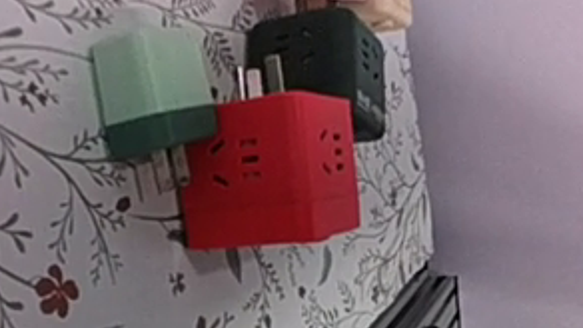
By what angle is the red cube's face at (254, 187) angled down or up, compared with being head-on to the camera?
down by 7 degrees
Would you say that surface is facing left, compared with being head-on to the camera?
yes
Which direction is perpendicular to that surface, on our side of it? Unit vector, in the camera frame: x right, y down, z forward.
(-0.35, 0.08, -0.93)
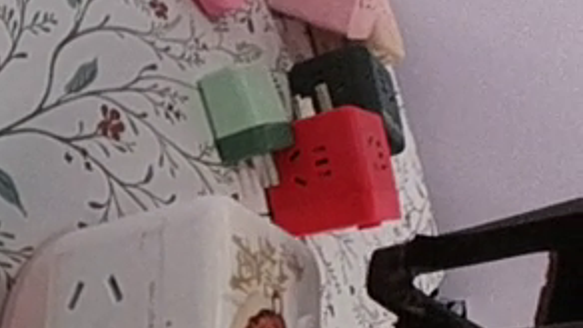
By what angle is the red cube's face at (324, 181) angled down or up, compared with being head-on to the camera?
down by 2 degrees
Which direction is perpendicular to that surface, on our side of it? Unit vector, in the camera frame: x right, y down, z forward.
(-0.32, 0.02, -0.95)
